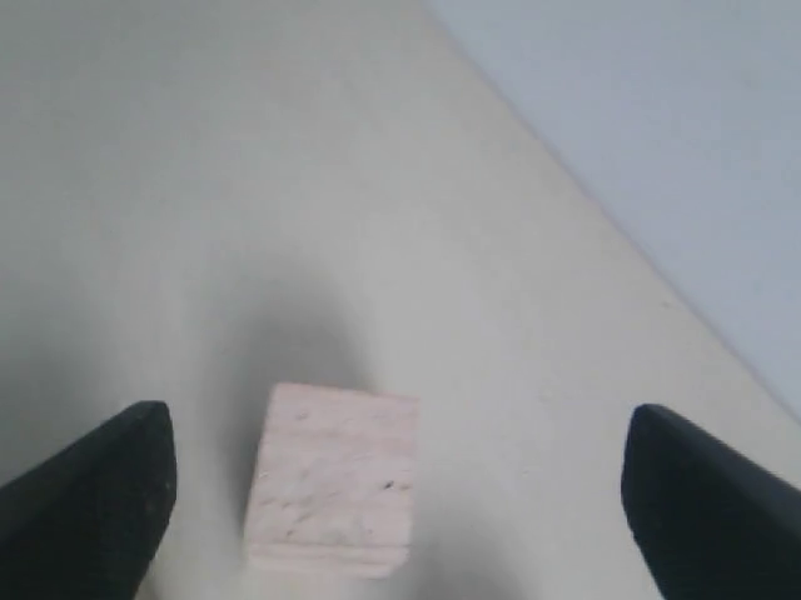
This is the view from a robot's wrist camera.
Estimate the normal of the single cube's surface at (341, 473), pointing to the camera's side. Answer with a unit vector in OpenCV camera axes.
x=0.16, y=-0.45, z=-0.88
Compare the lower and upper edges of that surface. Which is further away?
upper
